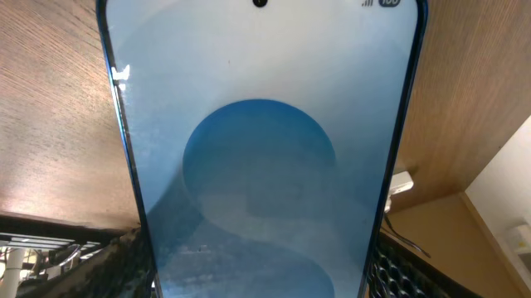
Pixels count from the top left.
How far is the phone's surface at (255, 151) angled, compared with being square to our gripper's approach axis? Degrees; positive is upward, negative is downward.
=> 6
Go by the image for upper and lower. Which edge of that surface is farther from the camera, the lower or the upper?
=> Lower
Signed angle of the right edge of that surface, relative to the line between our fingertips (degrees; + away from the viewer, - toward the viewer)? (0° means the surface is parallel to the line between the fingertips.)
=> 1
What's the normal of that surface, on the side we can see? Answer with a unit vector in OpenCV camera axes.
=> [0.01, 0.35, -0.94]
